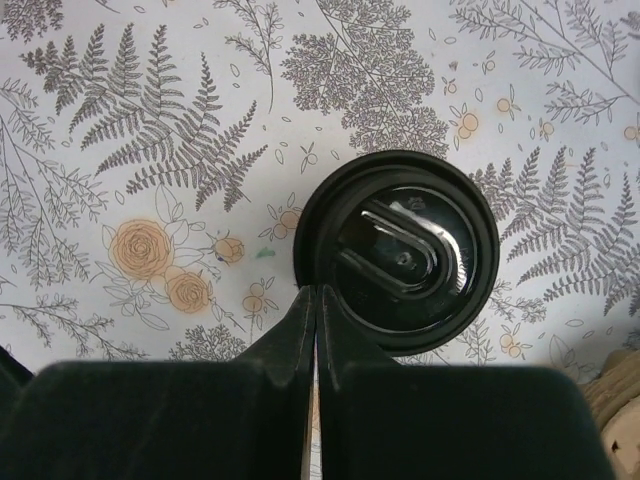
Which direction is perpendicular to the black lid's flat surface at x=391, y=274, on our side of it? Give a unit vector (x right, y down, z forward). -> (0.10, 0.10, -0.99)
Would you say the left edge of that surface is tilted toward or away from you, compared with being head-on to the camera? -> toward
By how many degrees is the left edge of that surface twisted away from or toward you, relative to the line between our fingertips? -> toward by 6 degrees
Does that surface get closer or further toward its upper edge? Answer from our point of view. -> closer
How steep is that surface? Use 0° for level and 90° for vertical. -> 4 degrees
